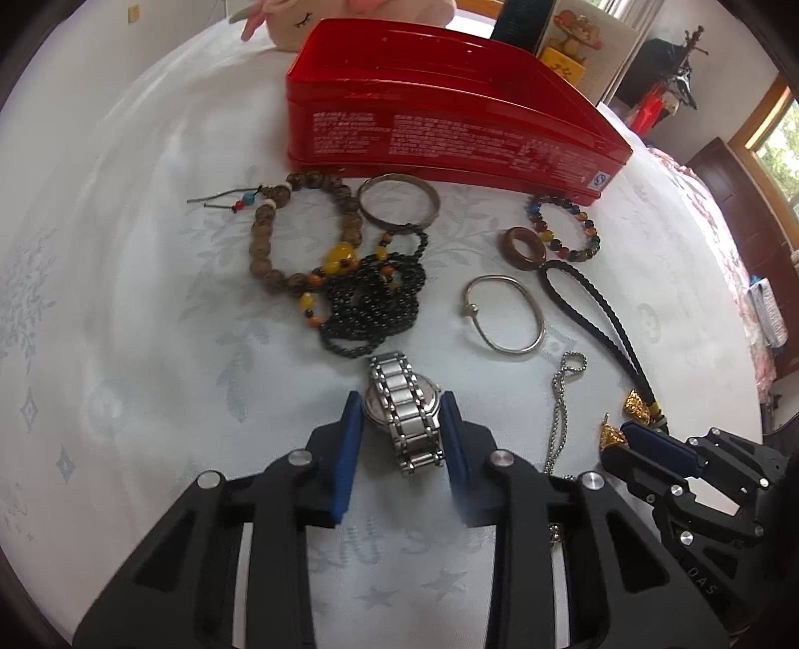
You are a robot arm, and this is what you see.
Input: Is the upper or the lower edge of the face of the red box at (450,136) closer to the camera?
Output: Upper.
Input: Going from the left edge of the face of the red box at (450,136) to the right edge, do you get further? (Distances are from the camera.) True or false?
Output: True.
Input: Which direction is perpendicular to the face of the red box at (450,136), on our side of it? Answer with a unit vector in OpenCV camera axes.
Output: [0.12, 0.91, -0.40]
